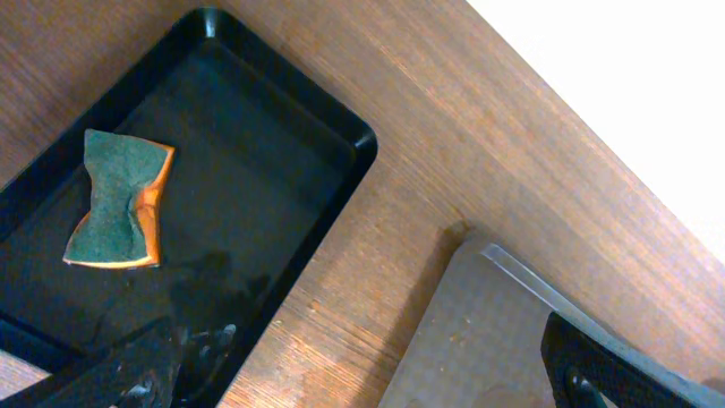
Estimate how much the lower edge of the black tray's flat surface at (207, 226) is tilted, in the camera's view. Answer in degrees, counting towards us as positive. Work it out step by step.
Normal (right, down, forward): [0.38, -0.15, -0.91]
Result: 5
